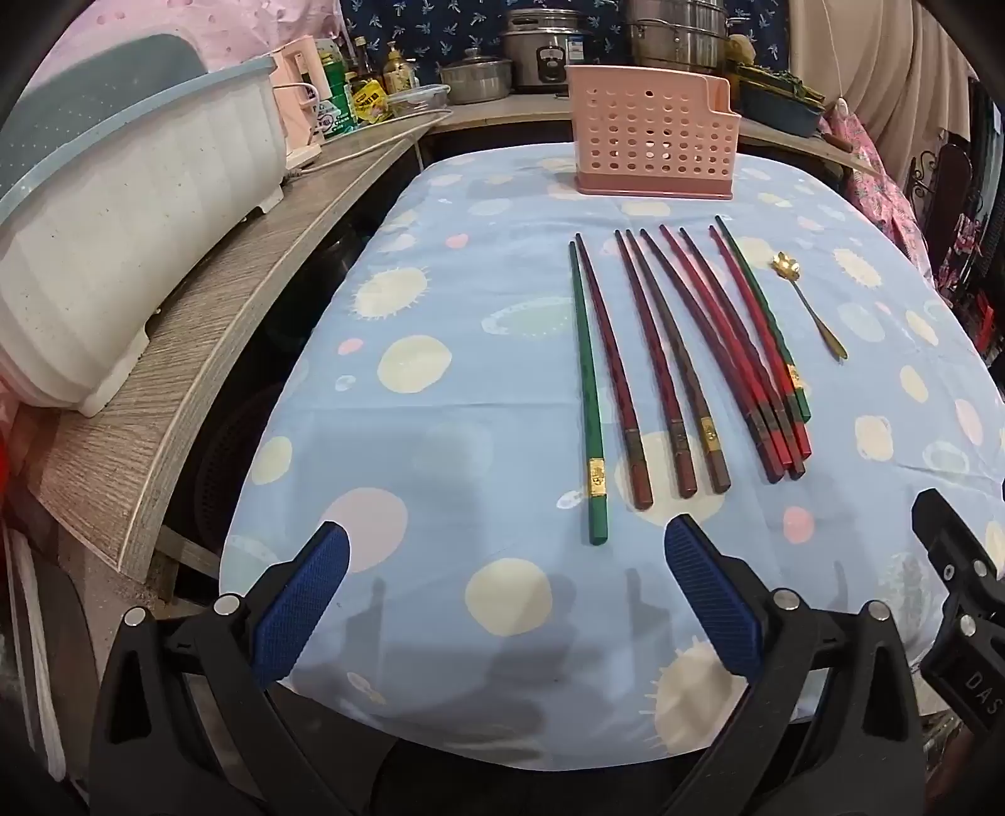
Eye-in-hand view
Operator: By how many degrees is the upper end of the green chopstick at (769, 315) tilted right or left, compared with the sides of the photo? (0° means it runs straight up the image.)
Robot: left by 24 deg
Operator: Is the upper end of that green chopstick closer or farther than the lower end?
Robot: farther
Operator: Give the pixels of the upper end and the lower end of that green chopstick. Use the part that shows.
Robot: (715, 216) and (808, 421)
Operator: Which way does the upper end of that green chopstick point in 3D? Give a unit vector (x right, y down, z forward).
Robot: x=0.17, y=-0.80, z=0.57
